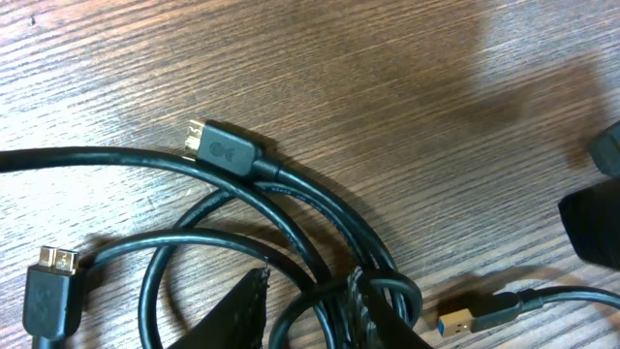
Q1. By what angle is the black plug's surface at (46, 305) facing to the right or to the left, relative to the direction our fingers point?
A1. 0 degrees

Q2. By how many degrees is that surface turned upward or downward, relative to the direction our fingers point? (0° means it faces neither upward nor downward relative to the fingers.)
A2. upward by 22 degrees

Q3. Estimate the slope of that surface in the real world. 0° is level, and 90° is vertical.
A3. 7 degrees

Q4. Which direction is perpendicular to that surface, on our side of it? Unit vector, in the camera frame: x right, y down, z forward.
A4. [0.01, 0.07, -1.00]

